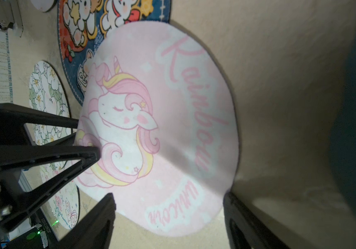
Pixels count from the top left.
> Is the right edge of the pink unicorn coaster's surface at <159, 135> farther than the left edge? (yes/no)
no
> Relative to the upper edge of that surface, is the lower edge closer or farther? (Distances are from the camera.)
farther
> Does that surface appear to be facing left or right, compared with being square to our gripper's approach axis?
left
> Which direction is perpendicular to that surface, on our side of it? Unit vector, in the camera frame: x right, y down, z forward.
[-0.41, 0.16, -0.90]
